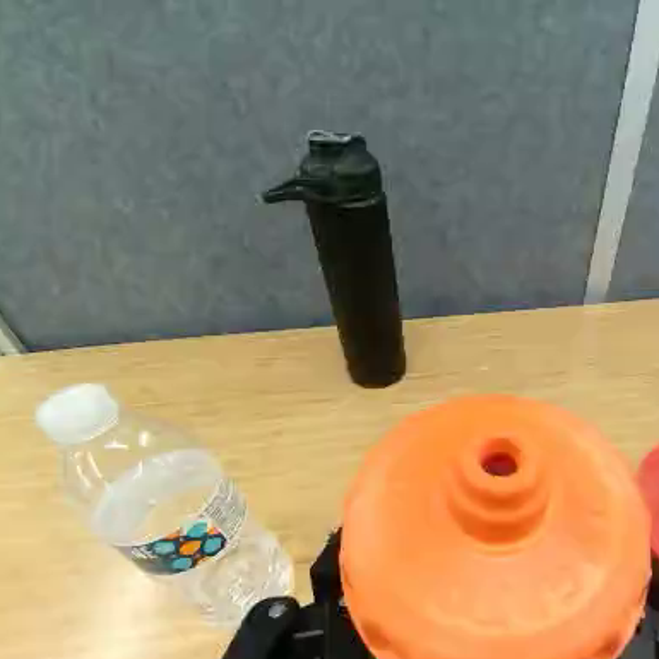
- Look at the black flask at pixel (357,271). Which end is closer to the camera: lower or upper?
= the upper end
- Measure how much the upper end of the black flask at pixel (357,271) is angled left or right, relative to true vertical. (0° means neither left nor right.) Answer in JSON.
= {"direction": "left", "degrees": 1}
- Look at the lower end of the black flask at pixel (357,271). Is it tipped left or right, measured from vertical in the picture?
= right
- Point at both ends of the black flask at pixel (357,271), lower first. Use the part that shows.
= (382,386) and (326,130)
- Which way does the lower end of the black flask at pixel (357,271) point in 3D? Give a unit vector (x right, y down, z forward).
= (0.21, 0.83, 0.52)
